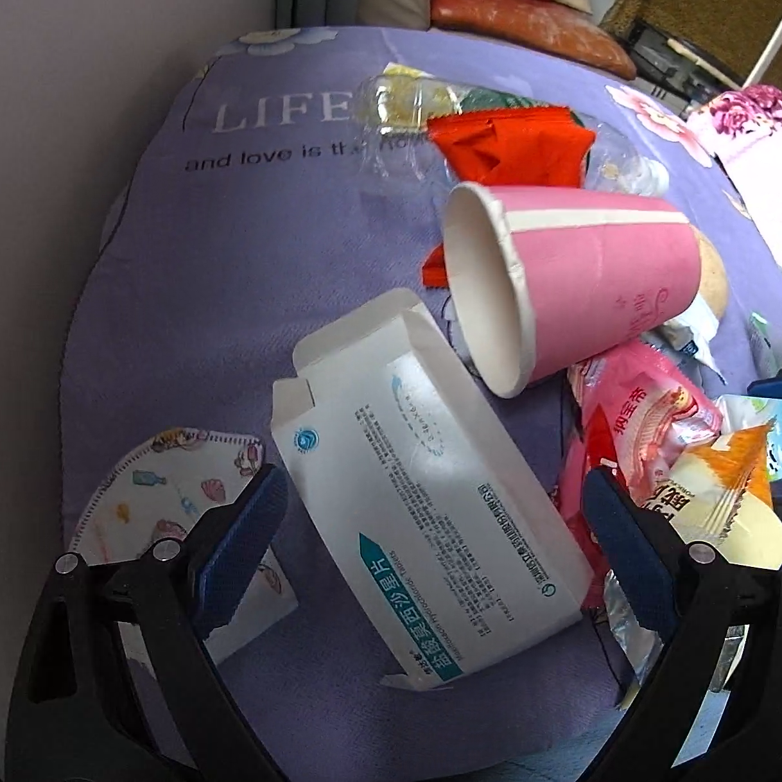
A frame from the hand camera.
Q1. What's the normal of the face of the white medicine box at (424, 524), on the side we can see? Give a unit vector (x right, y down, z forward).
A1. x=-0.20, y=-0.28, z=-0.94

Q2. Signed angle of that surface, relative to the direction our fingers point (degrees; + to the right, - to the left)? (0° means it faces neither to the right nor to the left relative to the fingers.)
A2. -8

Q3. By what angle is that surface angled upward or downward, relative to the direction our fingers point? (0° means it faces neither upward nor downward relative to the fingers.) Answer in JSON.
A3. {"direction": "up", "degrees": 35}

